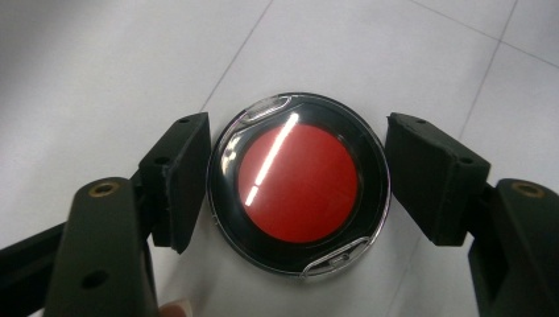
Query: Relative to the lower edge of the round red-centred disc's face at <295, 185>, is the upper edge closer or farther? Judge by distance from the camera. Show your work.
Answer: Normal (right, down, forward): x=0.02, y=-0.23, z=-0.97
Result: farther
